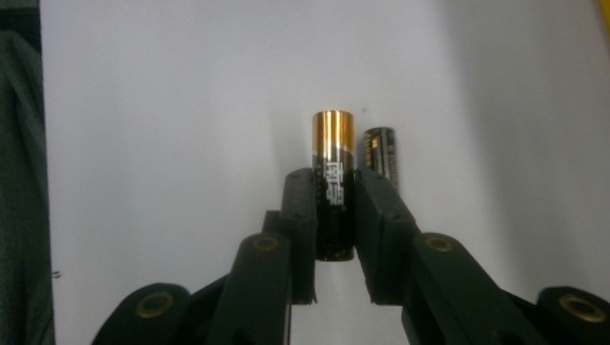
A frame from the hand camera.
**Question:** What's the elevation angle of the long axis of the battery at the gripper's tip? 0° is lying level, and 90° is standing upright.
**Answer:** 1°

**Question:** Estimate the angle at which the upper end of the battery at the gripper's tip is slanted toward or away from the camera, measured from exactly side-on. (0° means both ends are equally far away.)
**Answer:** away by 6°

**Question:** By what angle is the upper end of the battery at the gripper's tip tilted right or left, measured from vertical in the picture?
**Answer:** left by 2°

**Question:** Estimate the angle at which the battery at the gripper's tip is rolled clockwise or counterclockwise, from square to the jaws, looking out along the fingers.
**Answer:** counterclockwise by 2°

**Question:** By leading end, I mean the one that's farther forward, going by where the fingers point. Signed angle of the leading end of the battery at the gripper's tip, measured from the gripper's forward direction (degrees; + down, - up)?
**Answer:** -64

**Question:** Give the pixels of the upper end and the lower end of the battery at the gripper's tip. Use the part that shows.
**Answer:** (332, 110) and (338, 260)

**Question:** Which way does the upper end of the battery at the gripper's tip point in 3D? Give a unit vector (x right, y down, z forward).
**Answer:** [-0.03, -0.99, 0.13]

